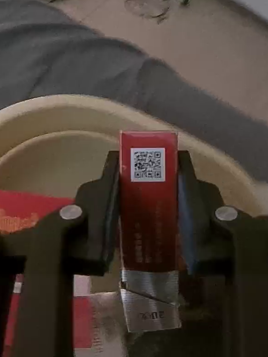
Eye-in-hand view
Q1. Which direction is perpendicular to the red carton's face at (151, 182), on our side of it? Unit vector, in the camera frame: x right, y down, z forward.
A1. [-0.04, 0.13, -0.99]

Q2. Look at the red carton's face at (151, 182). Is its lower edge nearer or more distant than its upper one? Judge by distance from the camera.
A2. more distant

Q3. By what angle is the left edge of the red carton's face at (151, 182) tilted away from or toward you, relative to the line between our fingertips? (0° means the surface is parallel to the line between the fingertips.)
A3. away from me by 1°

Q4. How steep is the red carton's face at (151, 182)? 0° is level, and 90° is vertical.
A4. 37°

